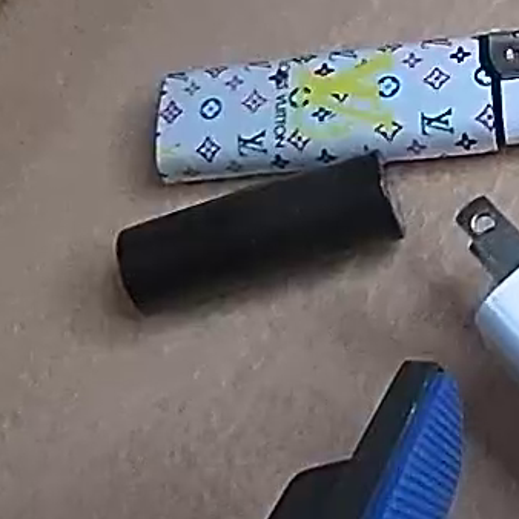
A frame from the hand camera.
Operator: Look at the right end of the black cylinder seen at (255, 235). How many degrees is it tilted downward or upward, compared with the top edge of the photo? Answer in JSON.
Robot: {"direction": "up", "degrees": 16}
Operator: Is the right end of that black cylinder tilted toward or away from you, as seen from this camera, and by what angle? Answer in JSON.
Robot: {"direction": "toward", "degrees": 14}
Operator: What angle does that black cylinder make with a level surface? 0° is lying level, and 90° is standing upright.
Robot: 2°.
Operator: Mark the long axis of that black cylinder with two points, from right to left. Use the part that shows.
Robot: (394, 196) and (117, 275)
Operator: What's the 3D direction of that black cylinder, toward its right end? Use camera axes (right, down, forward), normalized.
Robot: (0.93, -0.26, -0.24)
